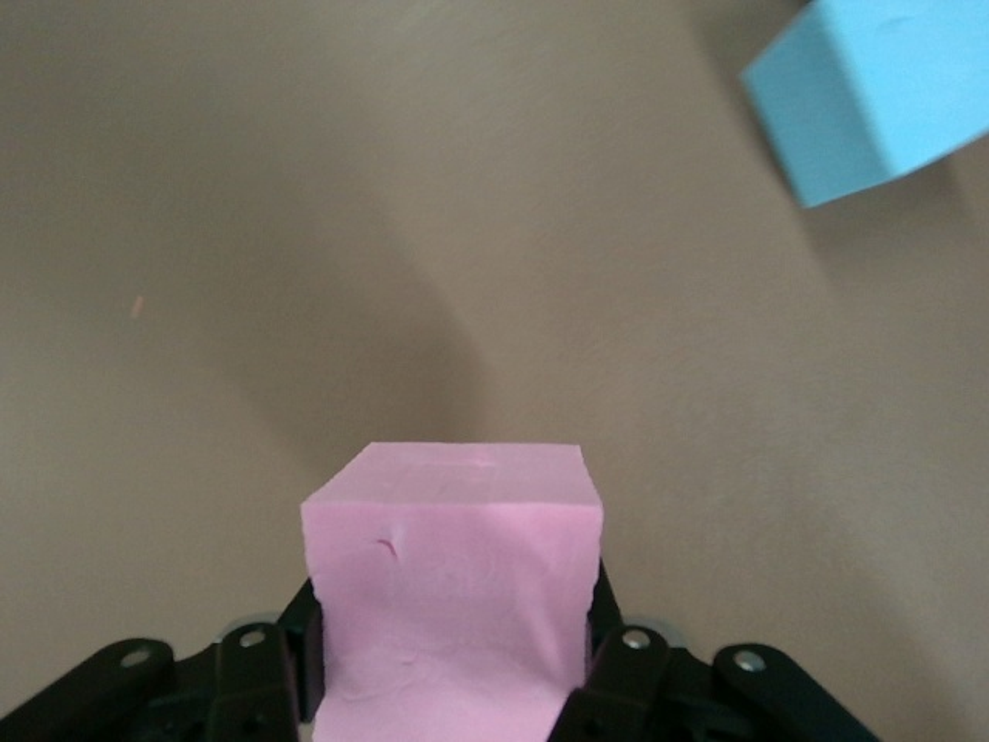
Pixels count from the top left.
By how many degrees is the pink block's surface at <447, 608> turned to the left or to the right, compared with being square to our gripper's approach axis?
left by 2 degrees
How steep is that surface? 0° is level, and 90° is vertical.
3 degrees
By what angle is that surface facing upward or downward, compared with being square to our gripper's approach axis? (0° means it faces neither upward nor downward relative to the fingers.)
down by 4 degrees
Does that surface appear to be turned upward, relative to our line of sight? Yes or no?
no
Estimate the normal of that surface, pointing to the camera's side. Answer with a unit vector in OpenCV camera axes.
(-0.04, 0.15, -0.99)
